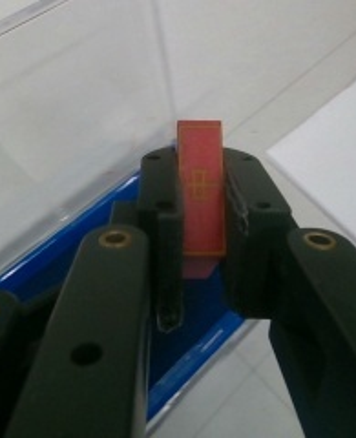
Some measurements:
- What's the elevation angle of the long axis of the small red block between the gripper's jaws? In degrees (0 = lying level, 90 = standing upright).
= 12 deg
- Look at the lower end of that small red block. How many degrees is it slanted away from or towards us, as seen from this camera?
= 13 deg towards us
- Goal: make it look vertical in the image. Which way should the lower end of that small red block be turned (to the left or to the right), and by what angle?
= Turn it 5 deg to the left
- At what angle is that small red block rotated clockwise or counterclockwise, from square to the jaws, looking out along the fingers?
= 4 deg counterclockwise
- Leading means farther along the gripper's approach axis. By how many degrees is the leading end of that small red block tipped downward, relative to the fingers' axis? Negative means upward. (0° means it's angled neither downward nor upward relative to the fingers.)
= -63
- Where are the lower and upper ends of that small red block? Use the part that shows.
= (210, 278) and (197, 119)
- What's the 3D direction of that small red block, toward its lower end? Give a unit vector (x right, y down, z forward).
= (0.07, 0.98, -0.17)
